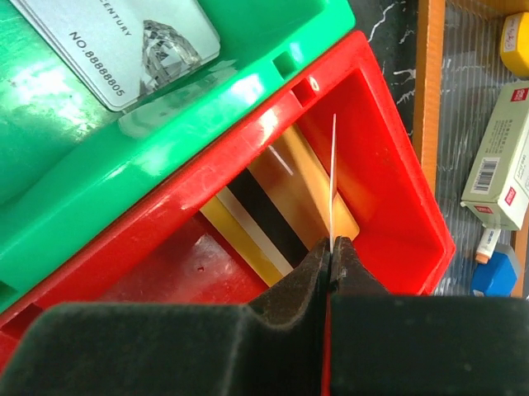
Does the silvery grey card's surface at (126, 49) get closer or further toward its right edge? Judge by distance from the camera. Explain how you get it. Normal (right, down, forward): x=0.47, y=0.13, z=-0.88
Result: Further.
